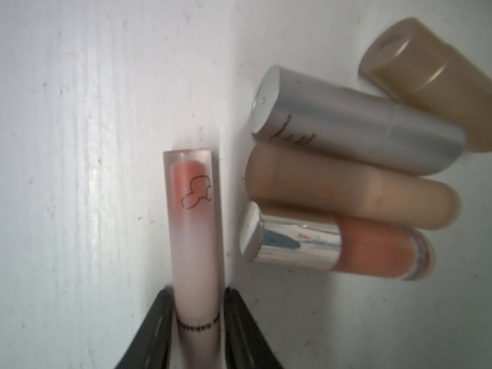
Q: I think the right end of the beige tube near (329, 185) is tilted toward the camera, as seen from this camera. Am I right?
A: No
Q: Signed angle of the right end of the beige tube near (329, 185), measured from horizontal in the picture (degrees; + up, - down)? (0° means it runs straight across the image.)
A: -12
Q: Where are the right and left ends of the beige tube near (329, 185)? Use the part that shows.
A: (459, 212) and (246, 167)
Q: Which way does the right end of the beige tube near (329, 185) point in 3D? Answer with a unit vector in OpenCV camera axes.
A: [0.92, 0.18, 0.34]
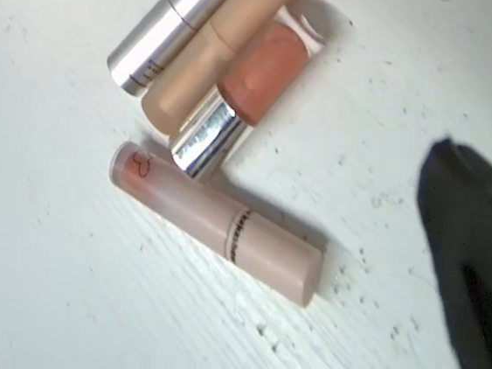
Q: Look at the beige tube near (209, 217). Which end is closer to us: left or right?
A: Right
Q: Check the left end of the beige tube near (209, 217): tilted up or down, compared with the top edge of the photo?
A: Up
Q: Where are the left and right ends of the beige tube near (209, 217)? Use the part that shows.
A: (114, 157) and (317, 284)
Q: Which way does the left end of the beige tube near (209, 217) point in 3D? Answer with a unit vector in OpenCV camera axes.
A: [-0.86, -0.37, 0.35]
